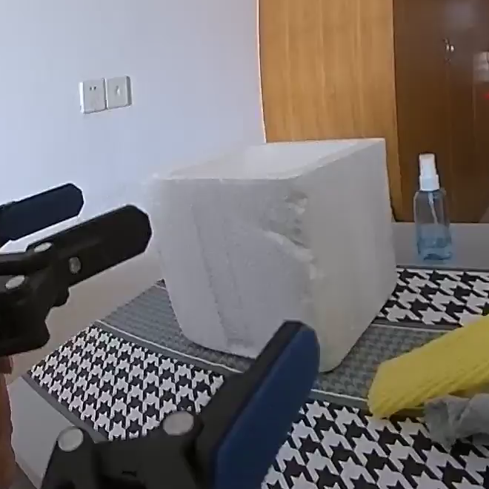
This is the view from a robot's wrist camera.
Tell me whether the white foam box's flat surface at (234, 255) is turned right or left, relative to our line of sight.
Left
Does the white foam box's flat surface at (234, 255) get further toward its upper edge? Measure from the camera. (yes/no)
No
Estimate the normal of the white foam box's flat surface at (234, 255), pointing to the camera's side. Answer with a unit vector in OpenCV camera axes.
[-0.59, 0.36, -0.72]
